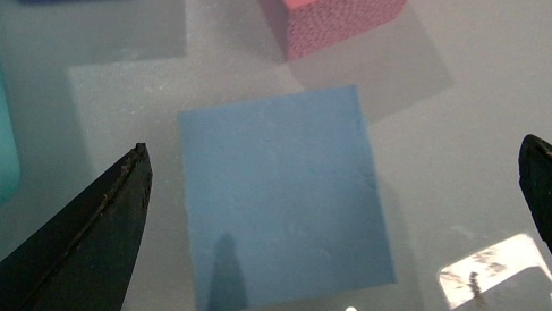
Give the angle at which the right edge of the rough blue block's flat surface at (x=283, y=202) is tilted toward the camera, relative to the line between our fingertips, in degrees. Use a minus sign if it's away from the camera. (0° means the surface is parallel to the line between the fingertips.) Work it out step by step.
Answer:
Normal (right, down, forward): (-0.01, -0.14, -0.99)
Line between the fingertips: (1.00, 0.02, 0.01)
Result: 1
